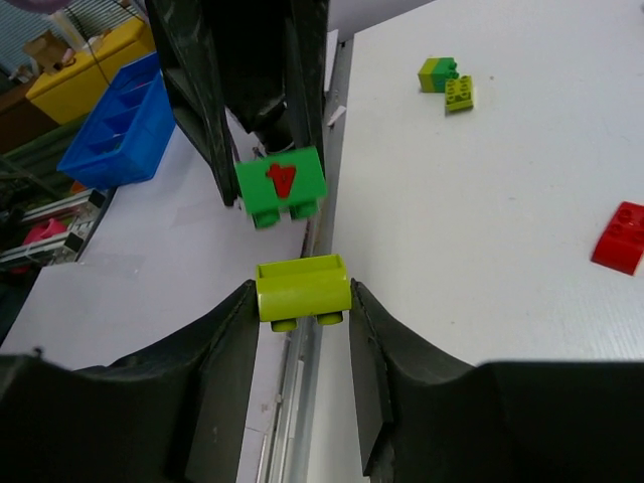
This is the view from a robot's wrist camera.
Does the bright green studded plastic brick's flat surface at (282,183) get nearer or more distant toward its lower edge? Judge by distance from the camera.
nearer
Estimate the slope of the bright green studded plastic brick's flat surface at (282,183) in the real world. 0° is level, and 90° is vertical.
43°
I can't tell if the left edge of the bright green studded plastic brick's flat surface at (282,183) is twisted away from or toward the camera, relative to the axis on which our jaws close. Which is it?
toward
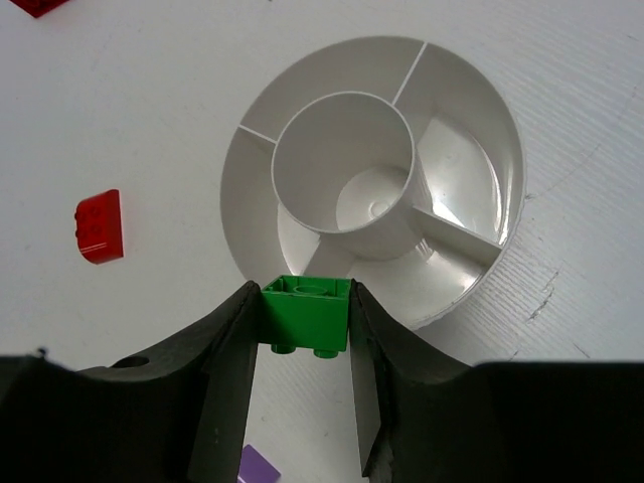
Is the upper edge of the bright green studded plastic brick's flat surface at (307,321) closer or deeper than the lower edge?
closer
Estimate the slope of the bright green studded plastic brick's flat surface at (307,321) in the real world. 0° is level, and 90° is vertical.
23°
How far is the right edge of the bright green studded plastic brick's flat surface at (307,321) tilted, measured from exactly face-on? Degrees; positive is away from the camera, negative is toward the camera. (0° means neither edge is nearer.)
-6
